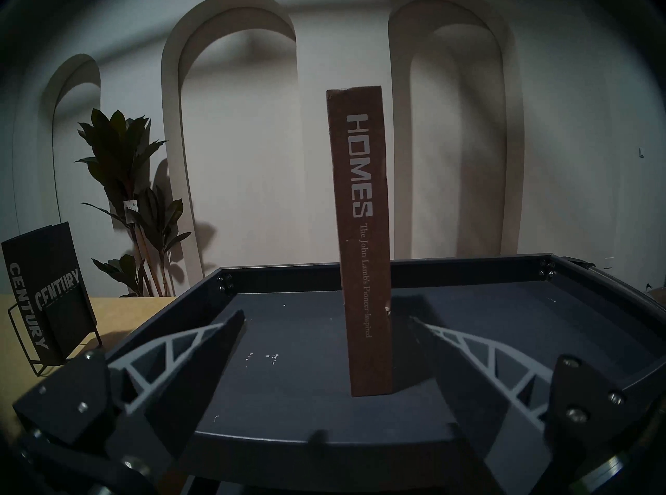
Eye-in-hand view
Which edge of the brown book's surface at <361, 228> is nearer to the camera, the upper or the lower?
upper

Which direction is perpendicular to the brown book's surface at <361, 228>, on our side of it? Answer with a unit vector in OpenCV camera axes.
[0.00, 0.25, -0.97]

